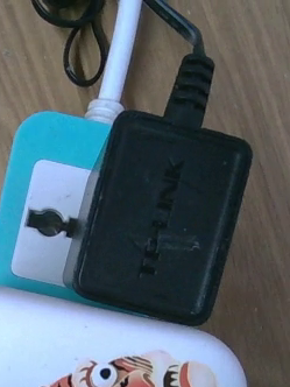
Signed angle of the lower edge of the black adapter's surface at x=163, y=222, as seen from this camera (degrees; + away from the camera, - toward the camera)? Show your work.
Normal (right, down, forward): x=0.15, y=-0.18, z=-0.97
Result: -7
